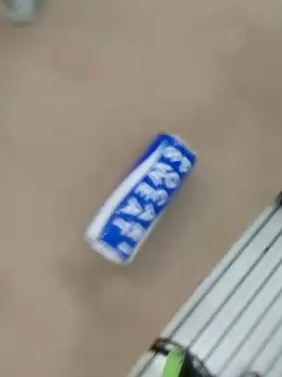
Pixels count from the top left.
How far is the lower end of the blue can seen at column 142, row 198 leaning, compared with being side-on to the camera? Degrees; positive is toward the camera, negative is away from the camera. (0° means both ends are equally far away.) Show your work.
Ends: lower column 104, row 256; upper column 183, row 142
Axis, upper to lower (right, down, forward): x=-0.56, y=0.77, z=-0.31
Result: 17
